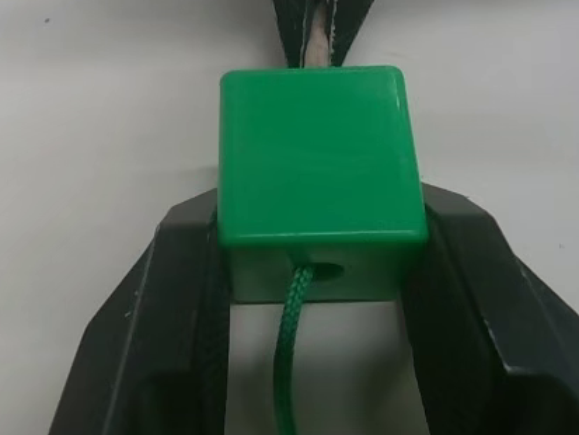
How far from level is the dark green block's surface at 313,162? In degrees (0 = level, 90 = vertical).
3 degrees
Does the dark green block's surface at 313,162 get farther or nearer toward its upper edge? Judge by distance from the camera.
farther
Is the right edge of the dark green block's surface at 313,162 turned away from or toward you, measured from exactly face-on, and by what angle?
away by 2 degrees
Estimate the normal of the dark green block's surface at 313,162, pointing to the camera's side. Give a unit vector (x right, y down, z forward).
[0.00, -0.39, -0.92]
